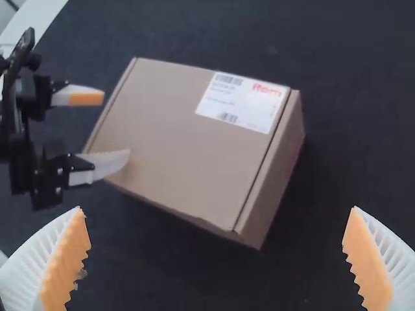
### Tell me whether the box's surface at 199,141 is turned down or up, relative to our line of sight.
up

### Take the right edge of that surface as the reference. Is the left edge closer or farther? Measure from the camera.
farther

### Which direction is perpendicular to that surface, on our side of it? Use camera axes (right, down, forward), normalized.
[-0.33, -0.38, -0.87]

